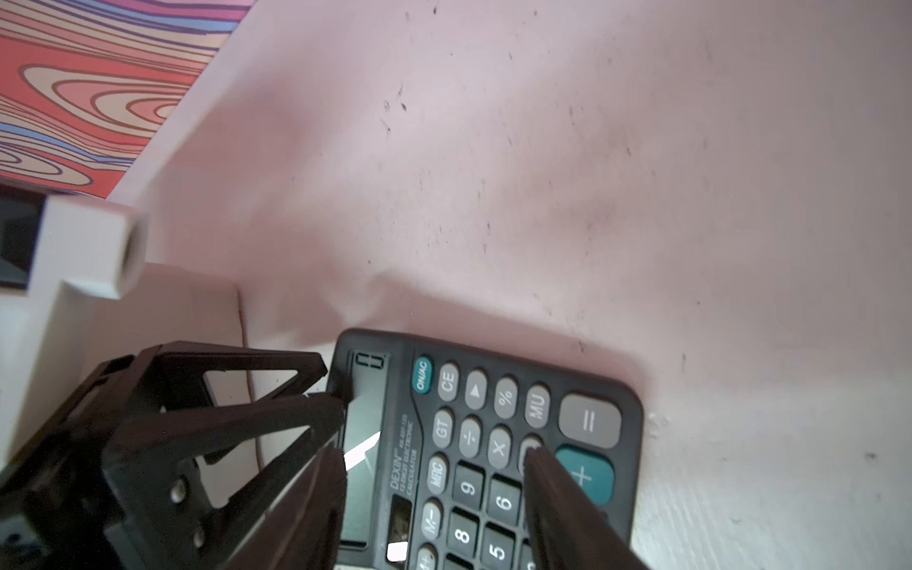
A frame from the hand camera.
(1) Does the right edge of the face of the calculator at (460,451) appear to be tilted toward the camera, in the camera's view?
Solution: yep
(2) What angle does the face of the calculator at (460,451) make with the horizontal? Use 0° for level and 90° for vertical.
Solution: 7 degrees
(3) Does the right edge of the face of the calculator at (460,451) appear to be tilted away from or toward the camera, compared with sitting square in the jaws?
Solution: toward
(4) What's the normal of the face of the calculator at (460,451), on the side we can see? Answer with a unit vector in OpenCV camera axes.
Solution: (-0.36, -0.08, -0.93)
